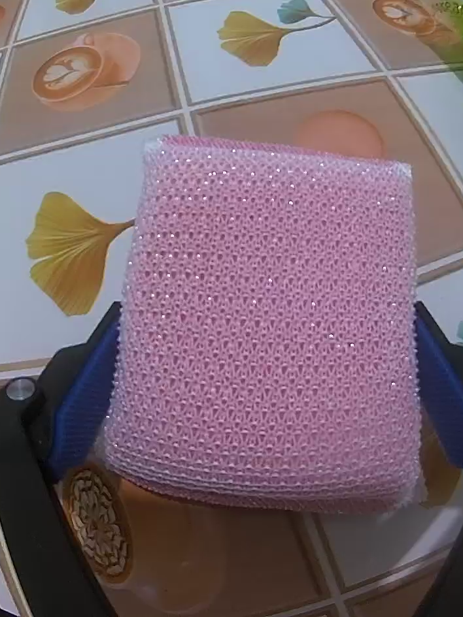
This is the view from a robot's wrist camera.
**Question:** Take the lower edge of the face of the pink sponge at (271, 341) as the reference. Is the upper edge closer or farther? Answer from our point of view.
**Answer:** Farther

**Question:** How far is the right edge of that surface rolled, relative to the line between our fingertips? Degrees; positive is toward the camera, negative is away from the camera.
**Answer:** -4

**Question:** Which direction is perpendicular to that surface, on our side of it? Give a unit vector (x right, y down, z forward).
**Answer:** [0.01, -0.23, -0.97]

